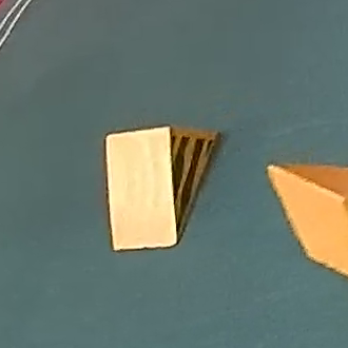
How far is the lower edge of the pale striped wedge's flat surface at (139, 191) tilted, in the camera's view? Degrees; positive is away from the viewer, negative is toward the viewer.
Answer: 2
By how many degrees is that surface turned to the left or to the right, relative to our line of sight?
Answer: 32° left
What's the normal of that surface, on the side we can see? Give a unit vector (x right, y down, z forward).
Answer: x=-0.48, y=0.00, z=-0.87
